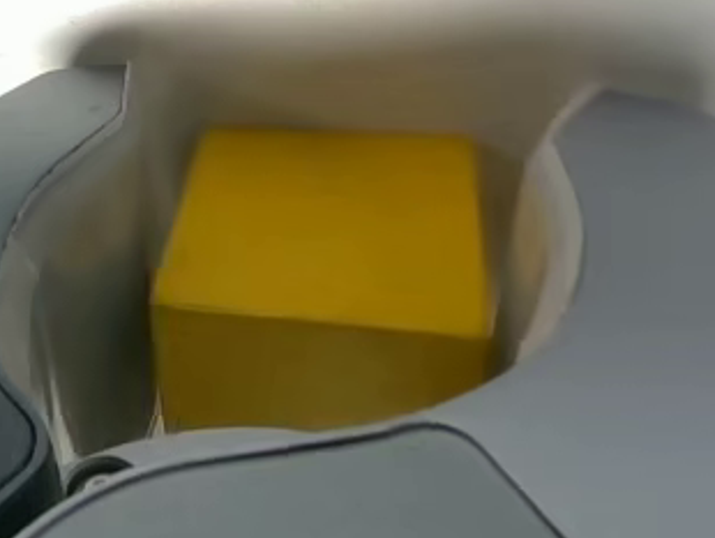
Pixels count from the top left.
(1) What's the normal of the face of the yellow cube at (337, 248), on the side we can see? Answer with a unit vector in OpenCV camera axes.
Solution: [0.05, -0.73, -0.68]
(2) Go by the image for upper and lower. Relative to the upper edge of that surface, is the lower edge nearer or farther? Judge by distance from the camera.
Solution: nearer
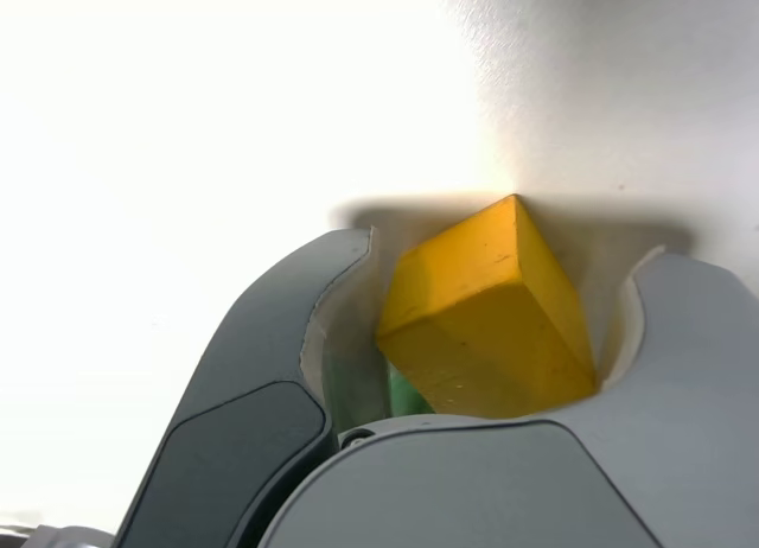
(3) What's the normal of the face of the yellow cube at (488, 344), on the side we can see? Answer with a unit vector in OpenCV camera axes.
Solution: [-0.16, 0.47, -0.86]
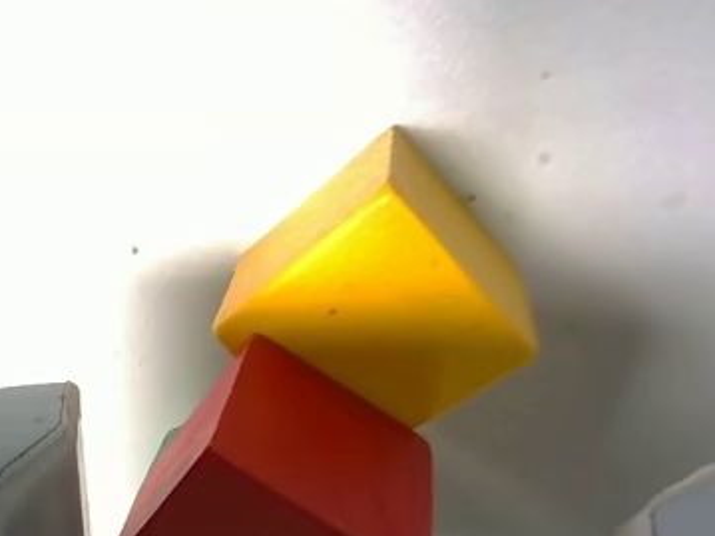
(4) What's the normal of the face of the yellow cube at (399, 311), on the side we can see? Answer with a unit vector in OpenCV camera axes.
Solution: [-0.04, 0.41, -0.91]
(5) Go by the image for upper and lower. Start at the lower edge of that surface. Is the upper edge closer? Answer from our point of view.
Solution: yep
